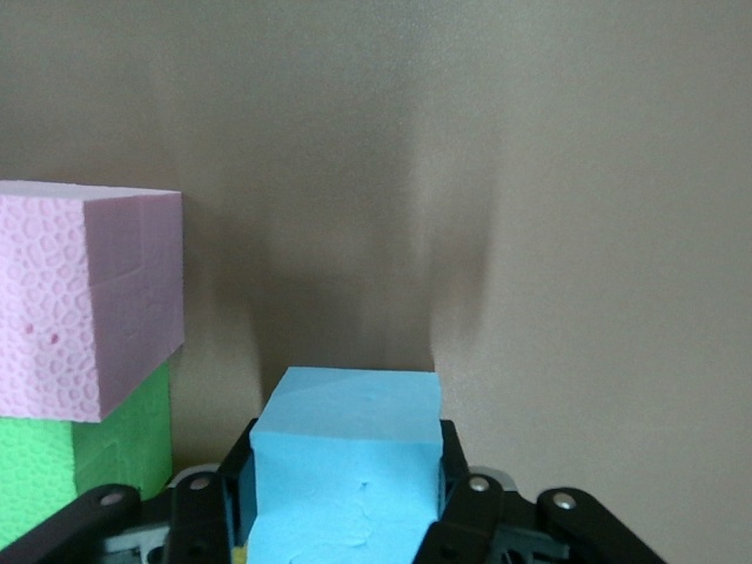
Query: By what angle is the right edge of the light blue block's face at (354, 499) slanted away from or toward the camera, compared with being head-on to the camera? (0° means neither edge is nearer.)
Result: toward by 6 deg
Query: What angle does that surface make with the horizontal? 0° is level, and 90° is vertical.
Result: 6 deg
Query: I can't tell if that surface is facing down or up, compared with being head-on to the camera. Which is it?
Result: down
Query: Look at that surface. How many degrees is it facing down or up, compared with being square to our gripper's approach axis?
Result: down by 2 deg
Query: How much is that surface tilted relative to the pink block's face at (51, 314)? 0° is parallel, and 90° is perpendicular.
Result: 7 deg
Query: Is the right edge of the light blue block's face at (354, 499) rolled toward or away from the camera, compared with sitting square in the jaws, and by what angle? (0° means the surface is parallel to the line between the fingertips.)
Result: toward by 2 deg
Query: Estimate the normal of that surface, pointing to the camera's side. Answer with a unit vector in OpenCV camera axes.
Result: [-0.04, 0.12, -0.99]
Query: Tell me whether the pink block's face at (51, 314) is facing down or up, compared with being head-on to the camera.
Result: down
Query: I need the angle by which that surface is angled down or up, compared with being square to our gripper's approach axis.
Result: down by 7 deg
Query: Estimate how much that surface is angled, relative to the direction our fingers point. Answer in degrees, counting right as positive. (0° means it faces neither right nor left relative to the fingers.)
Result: 3
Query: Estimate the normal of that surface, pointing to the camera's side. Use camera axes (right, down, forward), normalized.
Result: [0.05, 0.20, -0.98]
